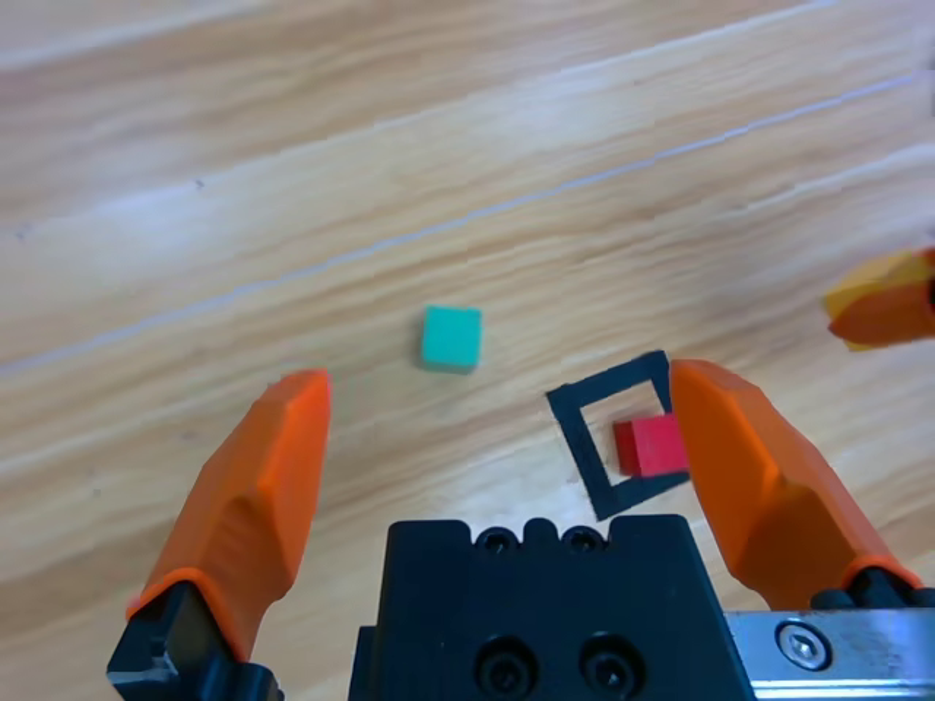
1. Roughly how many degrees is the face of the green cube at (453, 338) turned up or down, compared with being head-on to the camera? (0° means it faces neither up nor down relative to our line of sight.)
up by 14°
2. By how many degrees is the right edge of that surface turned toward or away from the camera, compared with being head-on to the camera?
away by 3°
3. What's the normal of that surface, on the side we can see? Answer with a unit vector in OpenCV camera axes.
(0.08, -0.22, -0.97)
